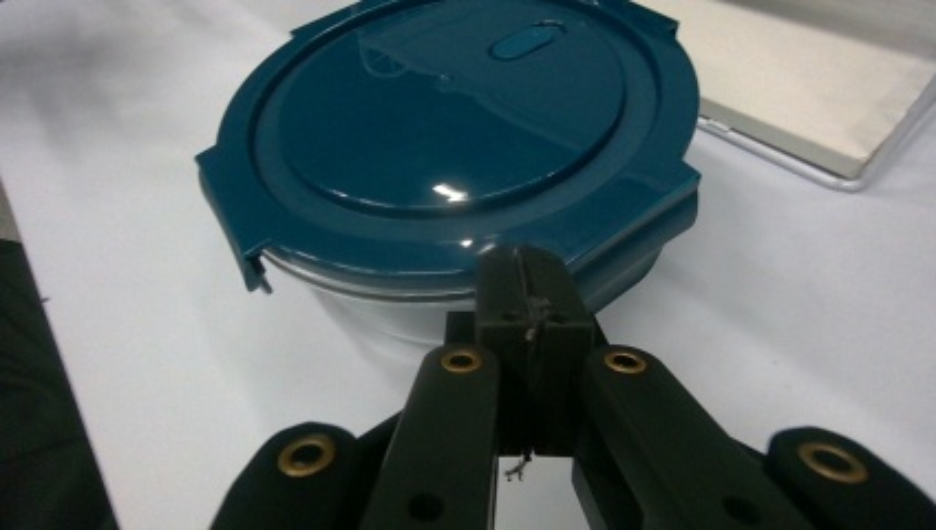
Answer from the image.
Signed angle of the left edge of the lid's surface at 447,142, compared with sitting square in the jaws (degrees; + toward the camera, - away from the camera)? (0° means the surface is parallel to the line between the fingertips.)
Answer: -8
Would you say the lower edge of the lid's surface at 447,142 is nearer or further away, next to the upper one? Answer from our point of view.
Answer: Nearer
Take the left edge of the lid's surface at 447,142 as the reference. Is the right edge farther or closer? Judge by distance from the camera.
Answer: Closer
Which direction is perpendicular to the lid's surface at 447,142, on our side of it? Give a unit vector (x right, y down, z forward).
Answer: (-0.13, -0.53, -0.84)
